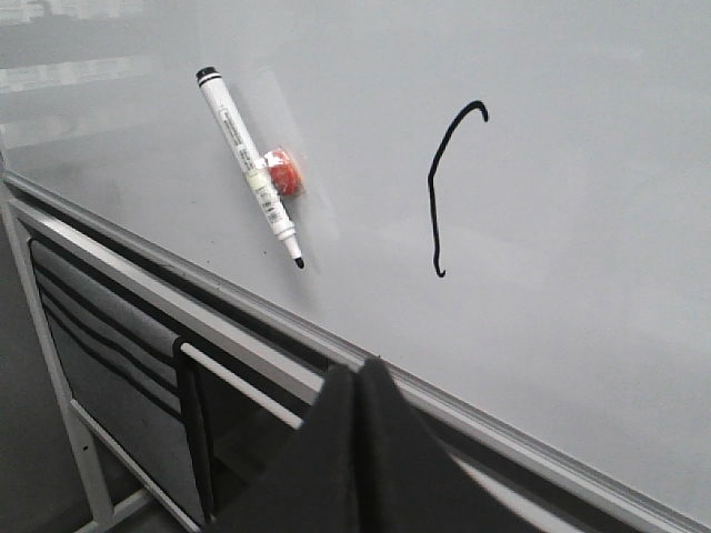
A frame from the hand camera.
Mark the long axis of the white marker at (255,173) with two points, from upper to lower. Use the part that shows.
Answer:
(202,69) and (303,267)
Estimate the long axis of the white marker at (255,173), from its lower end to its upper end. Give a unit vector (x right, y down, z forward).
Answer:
(-0.45, -0.89, -0.02)
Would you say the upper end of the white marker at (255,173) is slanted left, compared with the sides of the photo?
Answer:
yes
